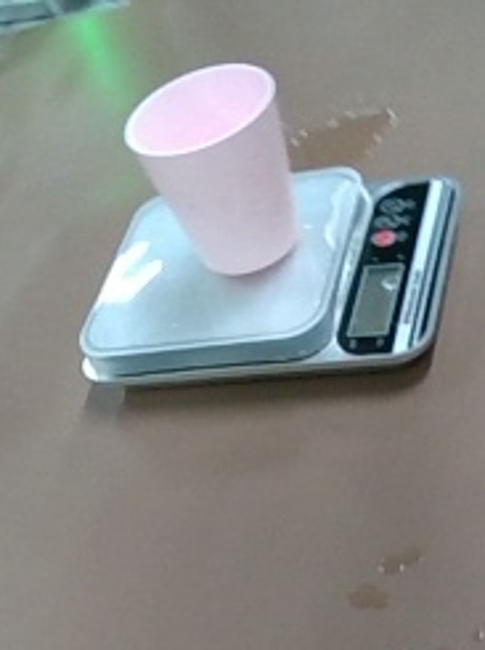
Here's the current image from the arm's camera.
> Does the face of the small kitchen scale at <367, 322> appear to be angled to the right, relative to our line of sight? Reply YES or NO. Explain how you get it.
Normal (right, down, forward): [-0.24, -0.74, -0.63]
Result: NO
